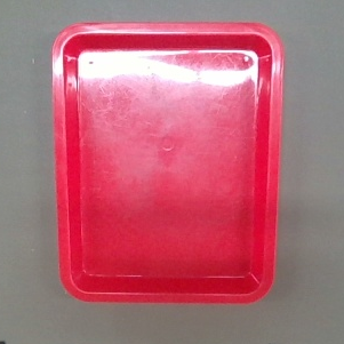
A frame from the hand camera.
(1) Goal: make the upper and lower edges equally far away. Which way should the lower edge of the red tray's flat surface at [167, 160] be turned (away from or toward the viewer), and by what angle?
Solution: turn it 5° toward the viewer
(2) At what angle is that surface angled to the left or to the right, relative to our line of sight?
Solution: 2° left
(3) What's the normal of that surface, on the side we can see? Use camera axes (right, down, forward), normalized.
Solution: (-0.02, 0.11, -0.99)
